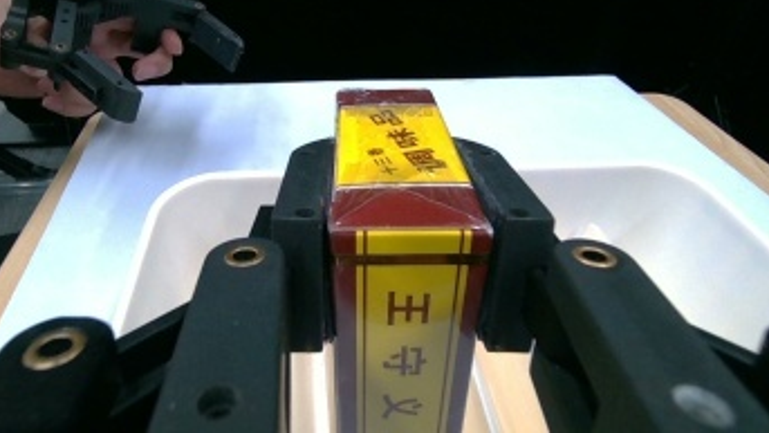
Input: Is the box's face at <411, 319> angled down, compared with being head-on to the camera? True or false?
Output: true
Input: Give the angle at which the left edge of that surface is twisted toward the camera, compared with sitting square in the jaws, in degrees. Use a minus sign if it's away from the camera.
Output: 1
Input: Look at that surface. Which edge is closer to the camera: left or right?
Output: left
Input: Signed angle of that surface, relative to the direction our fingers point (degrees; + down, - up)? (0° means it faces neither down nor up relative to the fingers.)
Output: 6
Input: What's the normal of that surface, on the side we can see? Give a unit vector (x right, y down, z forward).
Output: [0.09, 0.55, -0.83]
